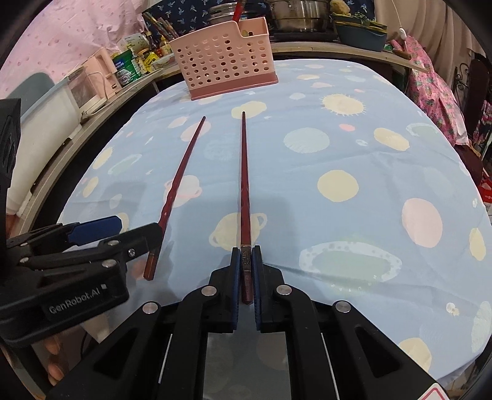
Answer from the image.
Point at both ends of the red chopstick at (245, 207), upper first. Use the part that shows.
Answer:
(243, 111) and (247, 304)
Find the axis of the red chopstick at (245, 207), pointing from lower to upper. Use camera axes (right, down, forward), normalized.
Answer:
(-0.02, -0.77, 0.64)
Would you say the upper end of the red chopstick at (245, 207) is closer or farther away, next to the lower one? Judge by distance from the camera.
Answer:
farther away
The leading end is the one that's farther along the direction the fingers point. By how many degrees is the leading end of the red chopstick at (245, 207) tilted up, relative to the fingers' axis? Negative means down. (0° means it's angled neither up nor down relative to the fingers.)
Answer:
38
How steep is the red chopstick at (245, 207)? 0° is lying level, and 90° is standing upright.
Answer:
2 degrees
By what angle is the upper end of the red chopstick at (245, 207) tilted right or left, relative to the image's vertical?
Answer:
1 degree left
